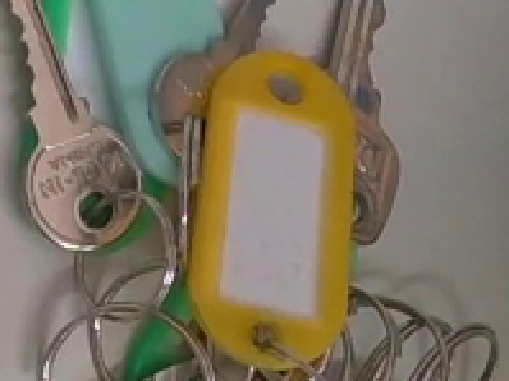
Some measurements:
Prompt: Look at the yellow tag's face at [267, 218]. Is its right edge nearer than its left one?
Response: No.

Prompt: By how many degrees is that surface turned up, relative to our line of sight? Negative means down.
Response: 22

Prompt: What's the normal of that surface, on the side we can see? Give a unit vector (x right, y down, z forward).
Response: [0.38, -0.37, -0.85]

